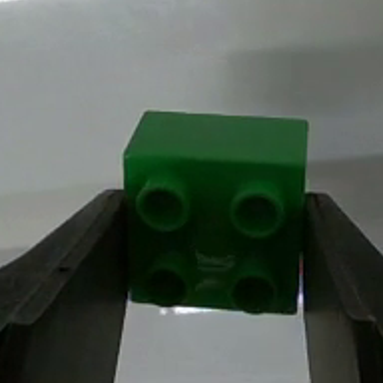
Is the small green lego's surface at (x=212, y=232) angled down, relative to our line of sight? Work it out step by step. Normal (right, down, forward): [-0.15, 0.40, -0.91]
Result: yes
